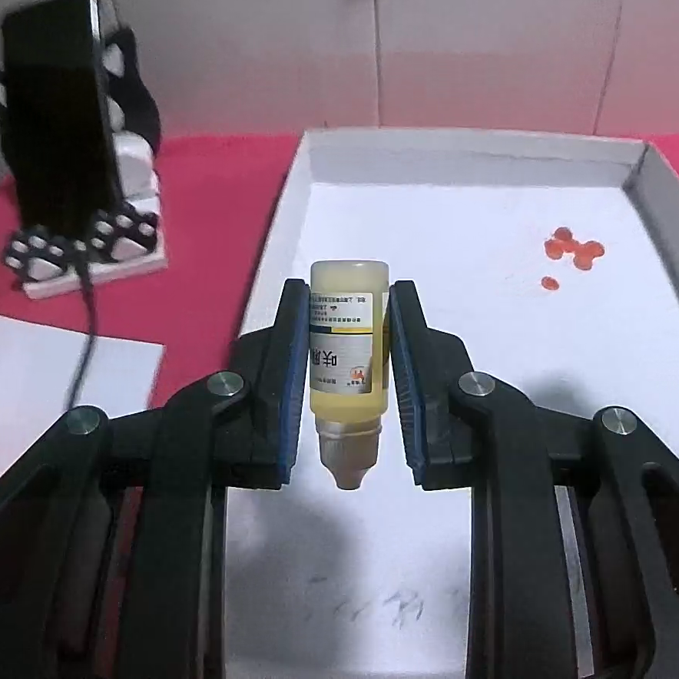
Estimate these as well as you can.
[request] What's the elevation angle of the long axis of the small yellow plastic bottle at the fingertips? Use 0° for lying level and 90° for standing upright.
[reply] 45°
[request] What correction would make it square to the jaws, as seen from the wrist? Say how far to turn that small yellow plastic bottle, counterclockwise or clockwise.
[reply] turn it 2° clockwise
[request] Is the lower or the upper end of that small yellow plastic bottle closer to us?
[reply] the upper end
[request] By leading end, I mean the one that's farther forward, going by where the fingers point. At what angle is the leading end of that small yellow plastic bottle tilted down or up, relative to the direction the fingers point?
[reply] 68° up
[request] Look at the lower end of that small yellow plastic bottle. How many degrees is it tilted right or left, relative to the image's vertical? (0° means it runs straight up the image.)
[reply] 2° right
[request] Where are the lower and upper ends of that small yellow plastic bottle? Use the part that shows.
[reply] (352, 488) and (344, 260)
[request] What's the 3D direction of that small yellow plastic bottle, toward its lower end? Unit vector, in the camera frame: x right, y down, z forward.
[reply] (0.03, 0.98, 0.21)
